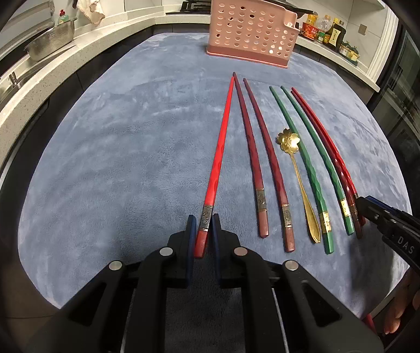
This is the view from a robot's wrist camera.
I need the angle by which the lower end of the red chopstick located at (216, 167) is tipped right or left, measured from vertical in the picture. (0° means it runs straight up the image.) 11° left
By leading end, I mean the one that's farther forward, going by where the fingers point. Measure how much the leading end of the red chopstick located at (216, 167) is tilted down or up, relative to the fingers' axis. 45° up
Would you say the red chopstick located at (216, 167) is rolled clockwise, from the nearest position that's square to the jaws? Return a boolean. True
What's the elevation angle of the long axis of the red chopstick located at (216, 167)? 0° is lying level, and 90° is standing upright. 0°
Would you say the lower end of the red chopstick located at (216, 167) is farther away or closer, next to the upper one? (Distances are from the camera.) Closer
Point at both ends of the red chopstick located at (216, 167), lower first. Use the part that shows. (197, 258) and (232, 76)
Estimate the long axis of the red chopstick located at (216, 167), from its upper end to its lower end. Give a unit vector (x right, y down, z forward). (-0.18, 0.85, -0.49)
